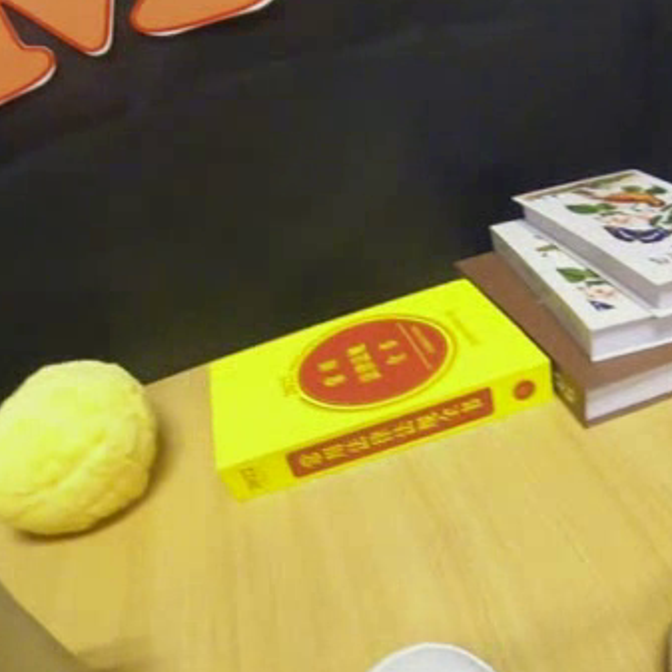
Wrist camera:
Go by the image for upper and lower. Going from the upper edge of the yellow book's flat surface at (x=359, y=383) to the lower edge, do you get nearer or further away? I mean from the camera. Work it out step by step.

Normal (right, down, forward): [-0.28, -0.84, -0.47]
Result: Nearer

